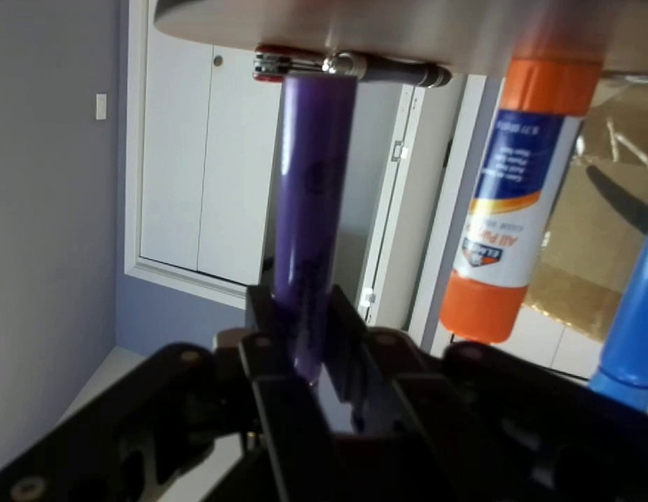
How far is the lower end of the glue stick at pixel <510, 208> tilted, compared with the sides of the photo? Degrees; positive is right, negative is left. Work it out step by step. Ends: lower <469, 339>; upper <557, 61>
Result: -18
